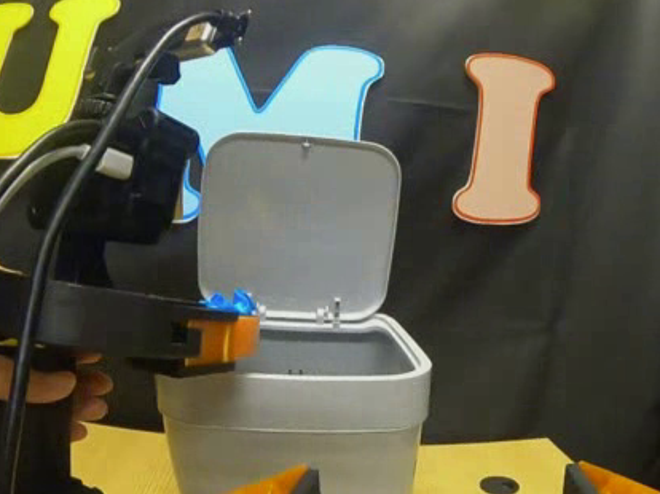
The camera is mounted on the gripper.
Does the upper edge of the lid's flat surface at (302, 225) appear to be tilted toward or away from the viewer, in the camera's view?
toward
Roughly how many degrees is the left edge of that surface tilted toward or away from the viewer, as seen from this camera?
toward by 1°
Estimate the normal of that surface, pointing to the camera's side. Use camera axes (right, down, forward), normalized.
[0.07, 0.26, -0.96]
